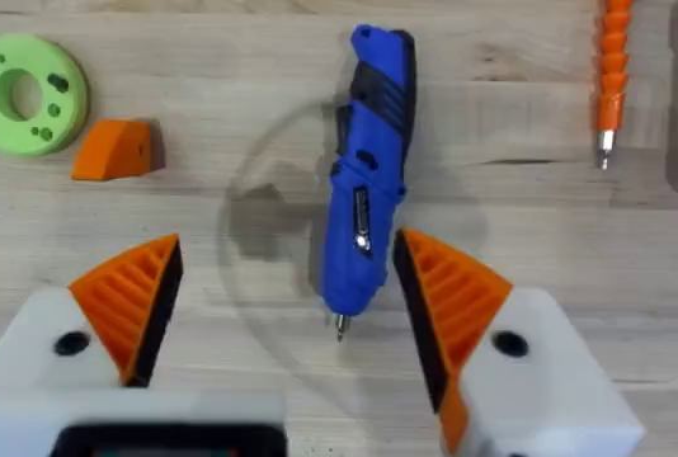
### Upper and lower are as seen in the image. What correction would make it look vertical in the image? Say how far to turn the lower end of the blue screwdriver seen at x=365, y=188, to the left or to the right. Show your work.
Ends: lower x=341, y=340; upper x=391, y=26
Result: Turn it 9° to the right

